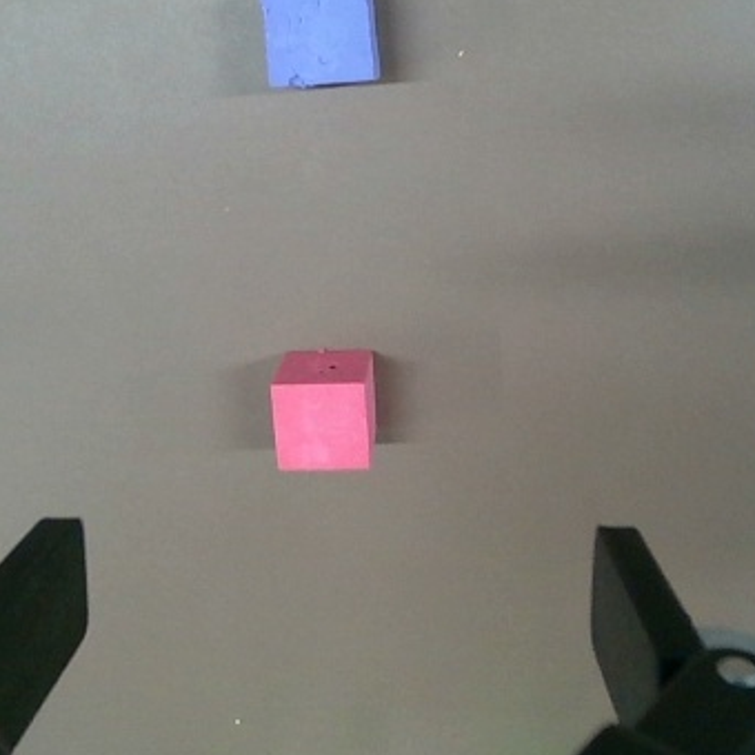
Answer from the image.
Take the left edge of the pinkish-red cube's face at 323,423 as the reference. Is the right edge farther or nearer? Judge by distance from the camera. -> nearer
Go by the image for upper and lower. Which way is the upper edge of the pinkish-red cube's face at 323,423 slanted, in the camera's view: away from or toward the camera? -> toward
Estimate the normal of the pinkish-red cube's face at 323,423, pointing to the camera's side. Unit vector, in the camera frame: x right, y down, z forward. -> [-0.08, 0.36, -0.93]
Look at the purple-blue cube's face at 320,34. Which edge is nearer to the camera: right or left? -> right
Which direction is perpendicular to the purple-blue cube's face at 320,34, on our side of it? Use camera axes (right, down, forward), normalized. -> [-0.08, 0.35, -0.93]
